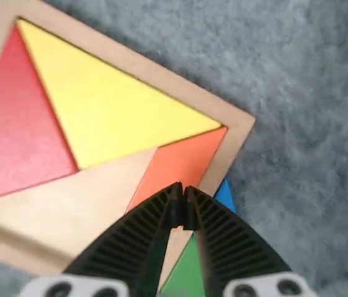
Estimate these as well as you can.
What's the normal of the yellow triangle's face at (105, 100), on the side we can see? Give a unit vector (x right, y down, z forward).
[-0.04, 0.17, -0.98]
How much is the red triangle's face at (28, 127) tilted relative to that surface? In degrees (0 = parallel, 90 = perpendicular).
3°
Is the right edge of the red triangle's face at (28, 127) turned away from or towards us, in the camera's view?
towards
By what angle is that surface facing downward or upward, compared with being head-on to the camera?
8° down
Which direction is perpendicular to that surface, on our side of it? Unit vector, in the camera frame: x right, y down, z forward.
[-0.09, 0.18, -0.98]
